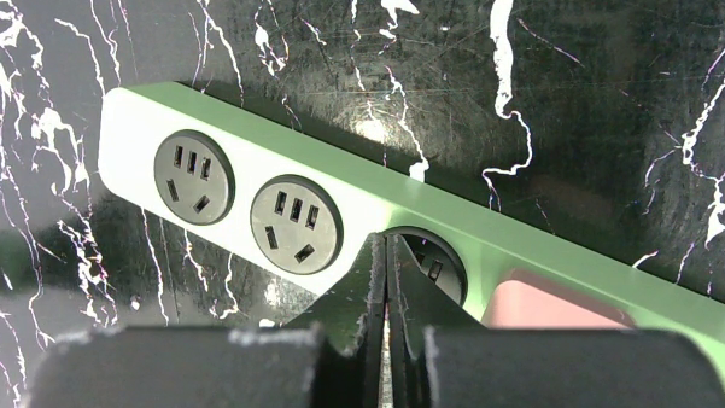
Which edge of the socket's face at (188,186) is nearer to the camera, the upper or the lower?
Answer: upper
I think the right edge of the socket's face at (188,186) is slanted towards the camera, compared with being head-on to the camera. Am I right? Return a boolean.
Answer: true
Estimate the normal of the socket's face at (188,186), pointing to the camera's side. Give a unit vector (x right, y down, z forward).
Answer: (-0.39, 0.29, -0.88)
